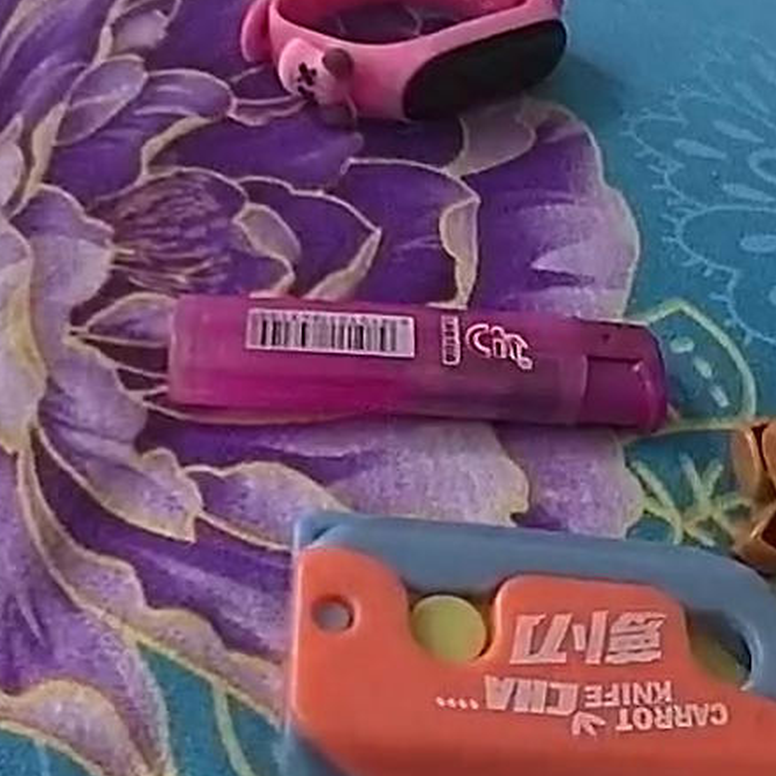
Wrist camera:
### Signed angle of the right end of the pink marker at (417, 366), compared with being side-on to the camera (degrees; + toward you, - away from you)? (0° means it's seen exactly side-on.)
-7

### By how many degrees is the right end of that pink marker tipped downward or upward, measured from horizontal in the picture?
2° downward

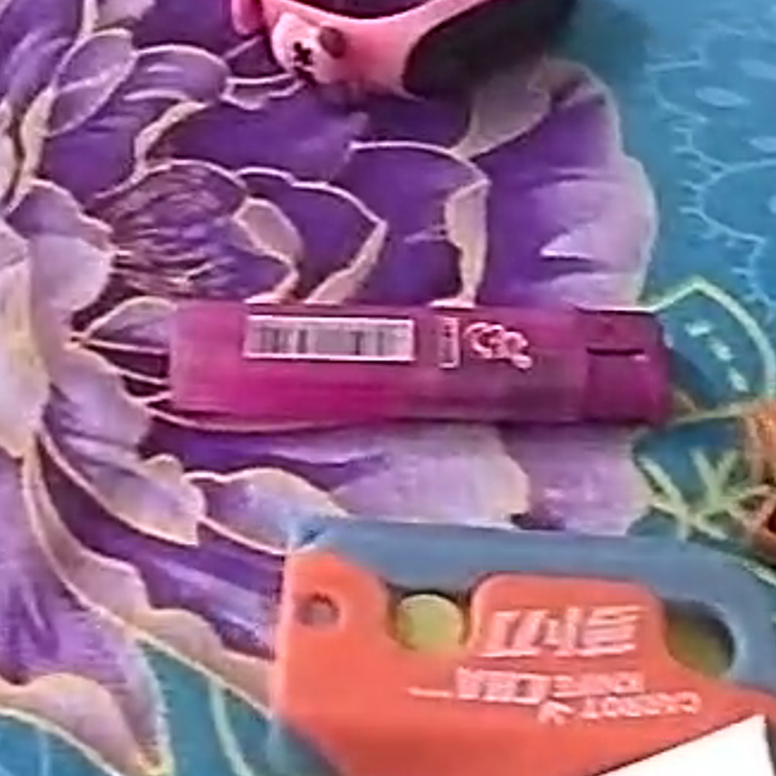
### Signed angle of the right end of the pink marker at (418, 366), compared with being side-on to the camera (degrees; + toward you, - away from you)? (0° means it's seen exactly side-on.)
-3

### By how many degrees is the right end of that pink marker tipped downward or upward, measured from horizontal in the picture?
1° upward

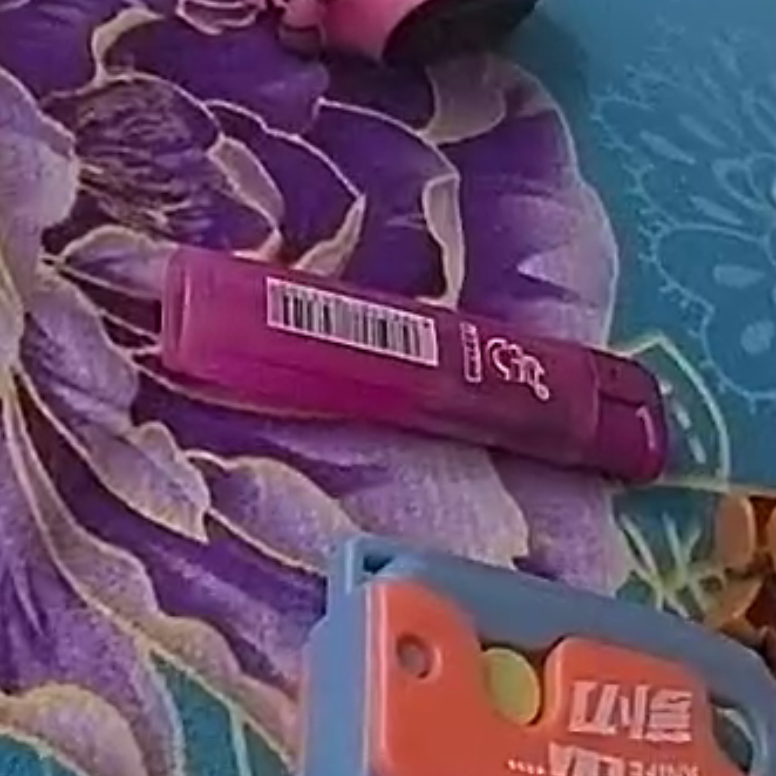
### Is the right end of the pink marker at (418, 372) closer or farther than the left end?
Farther

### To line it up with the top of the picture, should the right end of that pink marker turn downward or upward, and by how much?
Turn it 14° upward

